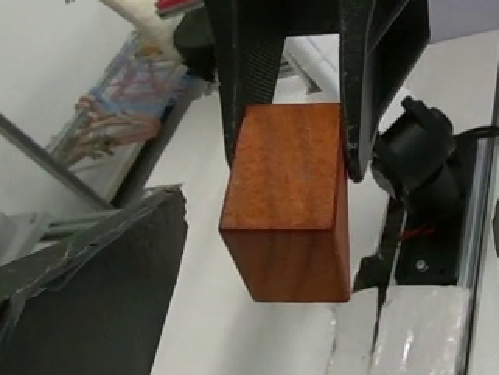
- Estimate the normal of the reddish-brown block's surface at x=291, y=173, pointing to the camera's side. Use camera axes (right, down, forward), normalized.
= x=-0.25, y=-0.57, z=-0.78
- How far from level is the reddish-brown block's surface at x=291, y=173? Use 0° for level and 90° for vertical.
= 22°
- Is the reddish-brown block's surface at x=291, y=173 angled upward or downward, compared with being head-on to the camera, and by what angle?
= upward by 37°
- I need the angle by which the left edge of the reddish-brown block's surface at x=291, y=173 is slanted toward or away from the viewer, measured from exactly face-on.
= away from the viewer by 15°
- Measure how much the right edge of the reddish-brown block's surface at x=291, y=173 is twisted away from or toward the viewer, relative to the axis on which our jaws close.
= toward the viewer by 6°
